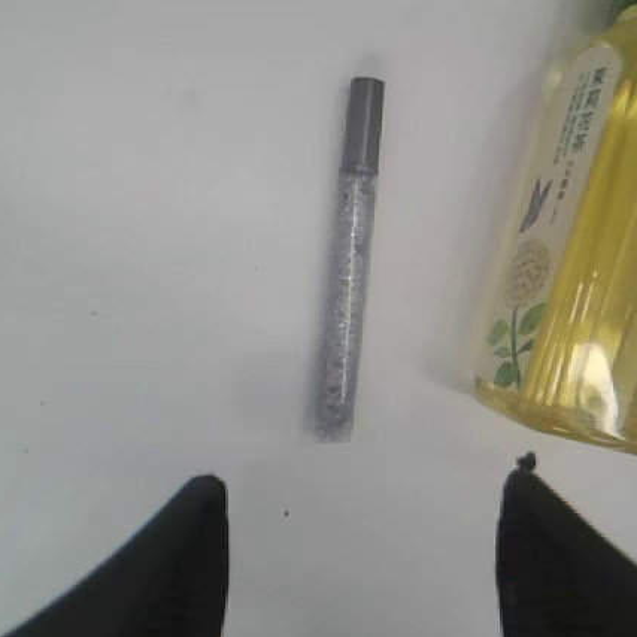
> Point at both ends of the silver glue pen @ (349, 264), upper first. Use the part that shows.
(367, 77) and (331, 441)
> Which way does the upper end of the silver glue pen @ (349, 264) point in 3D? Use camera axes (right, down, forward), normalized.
[0.10, -0.99, -0.07]
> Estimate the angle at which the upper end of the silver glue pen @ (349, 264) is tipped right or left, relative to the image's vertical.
6° right
